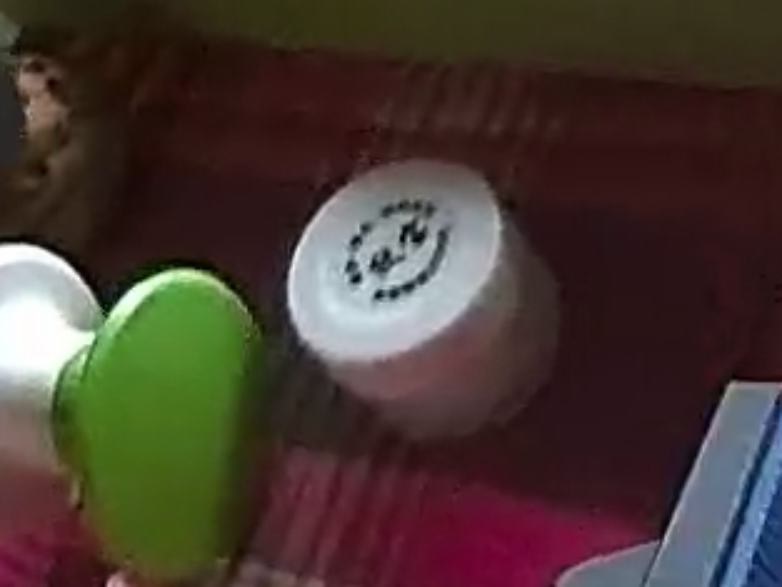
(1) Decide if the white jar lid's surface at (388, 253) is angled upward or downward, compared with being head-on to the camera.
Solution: Up
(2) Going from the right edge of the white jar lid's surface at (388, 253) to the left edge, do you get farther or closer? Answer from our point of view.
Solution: Farther
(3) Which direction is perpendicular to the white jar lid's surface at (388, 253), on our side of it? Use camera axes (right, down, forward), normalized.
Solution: (-0.44, -0.53, -0.72)
